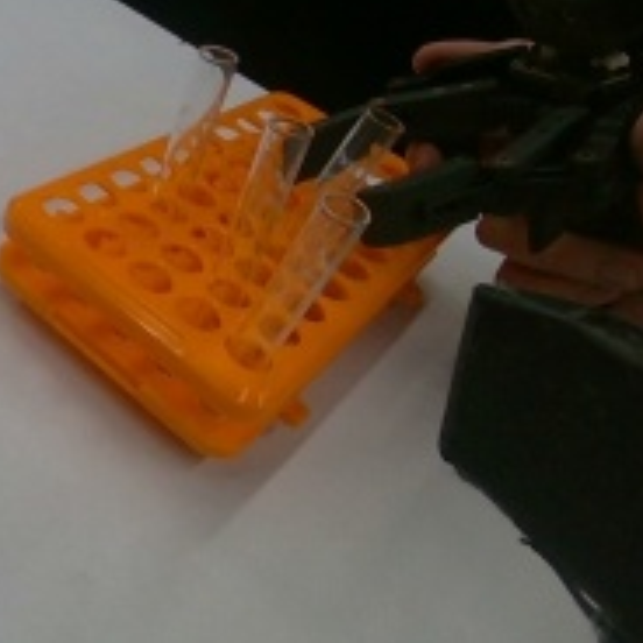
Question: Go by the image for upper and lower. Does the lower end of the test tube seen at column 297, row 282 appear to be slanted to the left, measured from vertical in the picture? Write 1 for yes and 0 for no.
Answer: 1

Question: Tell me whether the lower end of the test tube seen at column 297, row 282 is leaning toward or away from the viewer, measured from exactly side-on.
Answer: away

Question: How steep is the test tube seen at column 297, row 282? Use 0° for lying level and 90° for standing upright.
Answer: 82°

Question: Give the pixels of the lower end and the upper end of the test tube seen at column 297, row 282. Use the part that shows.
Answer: column 242, row 364 and column 356, row 196

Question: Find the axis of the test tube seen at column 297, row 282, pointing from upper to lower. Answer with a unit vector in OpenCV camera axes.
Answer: (-0.44, 0.62, 0.65)

